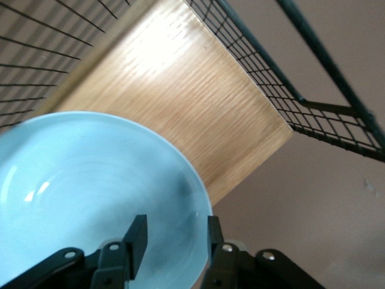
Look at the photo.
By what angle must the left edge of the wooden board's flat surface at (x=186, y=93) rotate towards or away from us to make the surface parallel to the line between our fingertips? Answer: Turn it 3 degrees away from us.
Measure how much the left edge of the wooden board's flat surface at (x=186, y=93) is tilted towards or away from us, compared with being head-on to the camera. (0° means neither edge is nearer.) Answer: 2 degrees towards us.
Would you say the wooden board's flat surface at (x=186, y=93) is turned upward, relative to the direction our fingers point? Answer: No.
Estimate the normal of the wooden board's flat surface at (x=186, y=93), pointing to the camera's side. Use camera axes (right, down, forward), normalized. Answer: (0.06, 0.25, -0.97)
